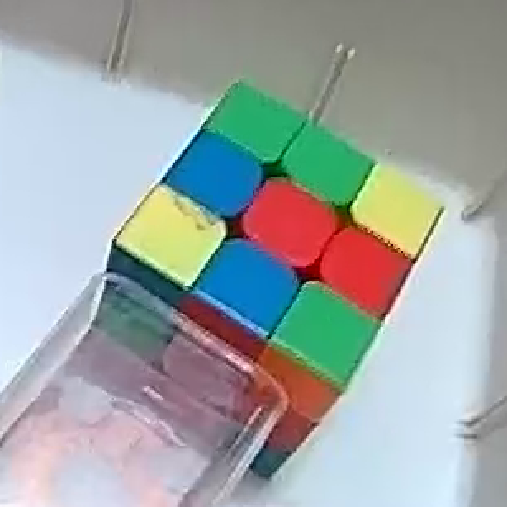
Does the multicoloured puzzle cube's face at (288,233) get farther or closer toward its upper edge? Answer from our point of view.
farther
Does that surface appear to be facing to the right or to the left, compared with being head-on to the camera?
right
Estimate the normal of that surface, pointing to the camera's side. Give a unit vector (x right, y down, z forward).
[0.25, -0.50, -0.83]
